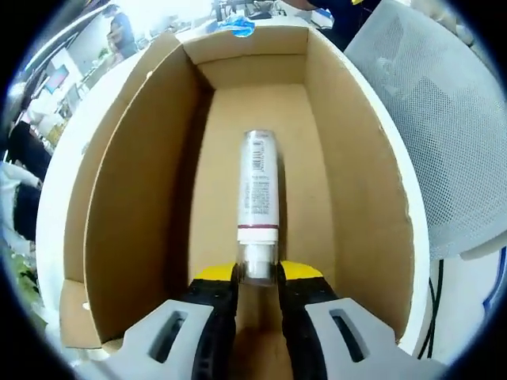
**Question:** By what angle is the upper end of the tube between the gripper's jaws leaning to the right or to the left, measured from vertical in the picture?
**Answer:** 0°

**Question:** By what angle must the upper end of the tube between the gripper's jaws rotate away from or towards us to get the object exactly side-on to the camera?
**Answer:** turn it towards us by 15°

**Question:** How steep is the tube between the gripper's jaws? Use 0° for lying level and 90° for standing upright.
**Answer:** 2°

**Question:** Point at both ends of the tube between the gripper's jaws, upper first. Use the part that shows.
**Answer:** (258, 130) and (258, 285)

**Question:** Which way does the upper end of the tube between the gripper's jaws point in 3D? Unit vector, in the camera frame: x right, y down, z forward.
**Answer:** [0.01, -0.95, 0.31]

